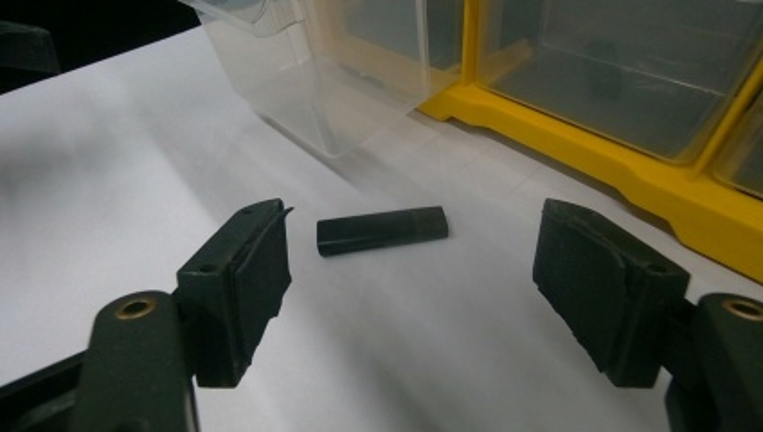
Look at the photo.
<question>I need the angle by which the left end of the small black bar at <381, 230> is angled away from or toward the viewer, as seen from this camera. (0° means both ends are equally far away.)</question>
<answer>1 deg away.</answer>
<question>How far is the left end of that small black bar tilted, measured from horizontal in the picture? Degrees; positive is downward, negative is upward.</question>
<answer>6</answer>
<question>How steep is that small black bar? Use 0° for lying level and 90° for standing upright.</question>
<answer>2 deg.</answer>
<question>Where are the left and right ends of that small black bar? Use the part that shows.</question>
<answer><316, 237> and <447, 223></answer>
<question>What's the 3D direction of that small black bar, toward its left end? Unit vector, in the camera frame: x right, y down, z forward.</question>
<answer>(-0.99, 0.11, 0.01)</answer>
